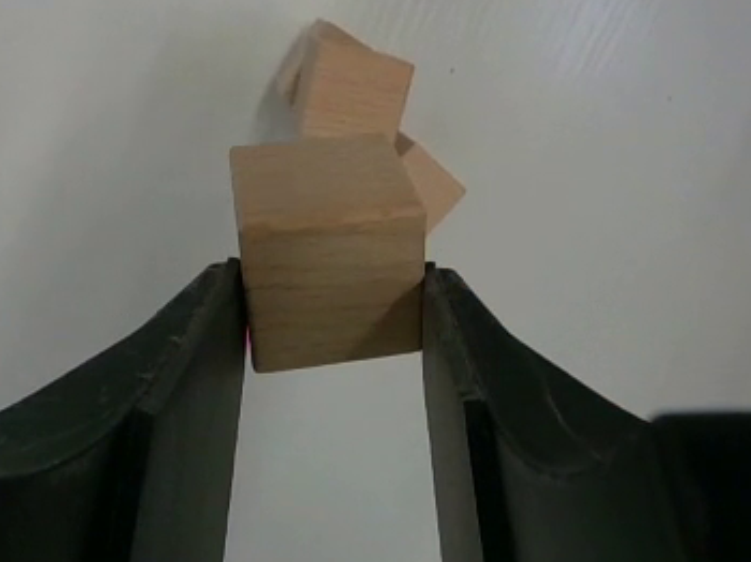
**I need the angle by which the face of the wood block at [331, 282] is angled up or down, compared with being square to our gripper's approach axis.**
22 deg up.

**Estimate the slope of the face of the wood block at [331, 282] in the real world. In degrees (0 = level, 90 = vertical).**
15 deg.

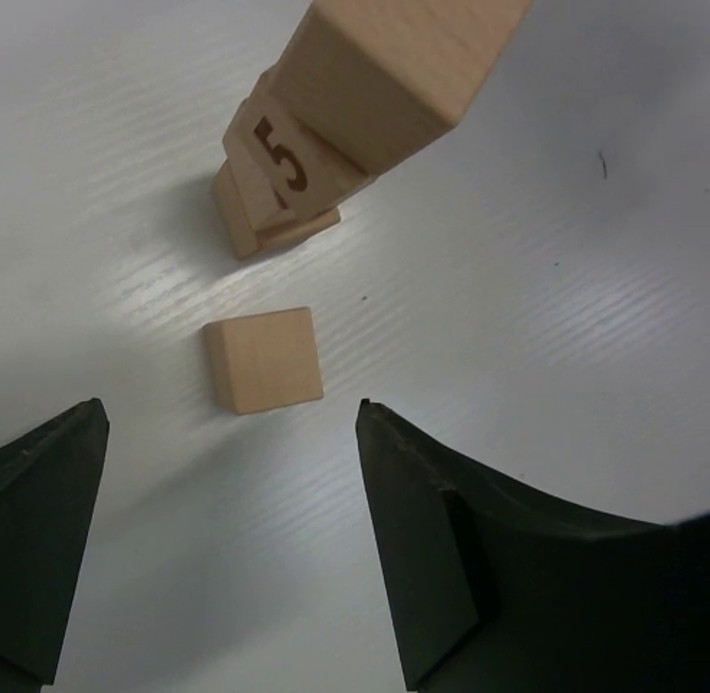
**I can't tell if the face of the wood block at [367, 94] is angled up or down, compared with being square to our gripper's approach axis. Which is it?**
Down.

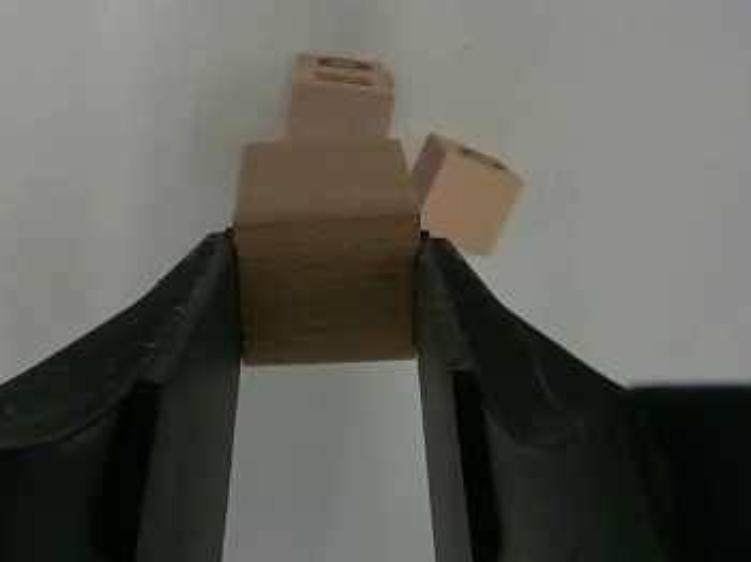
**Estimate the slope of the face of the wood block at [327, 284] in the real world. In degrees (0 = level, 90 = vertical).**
8 deg.

